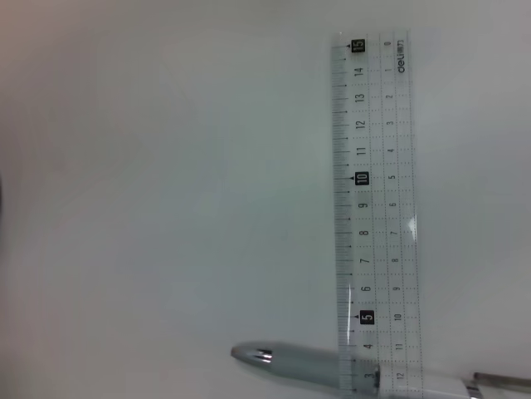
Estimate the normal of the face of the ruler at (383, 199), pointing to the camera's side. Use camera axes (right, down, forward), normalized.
(-0.13, -0.01, -0.99)
